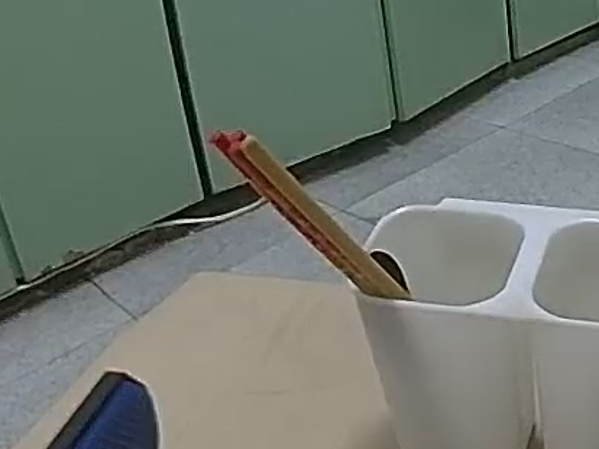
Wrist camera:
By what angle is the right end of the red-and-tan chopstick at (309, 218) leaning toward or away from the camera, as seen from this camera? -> 34 deg away
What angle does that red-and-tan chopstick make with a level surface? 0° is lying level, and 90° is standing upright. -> 60 deg
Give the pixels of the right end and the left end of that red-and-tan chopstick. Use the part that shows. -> (400, 306) and (220, 127)
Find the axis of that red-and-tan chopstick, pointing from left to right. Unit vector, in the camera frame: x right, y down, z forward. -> [0.60, 0.58, 0.55]
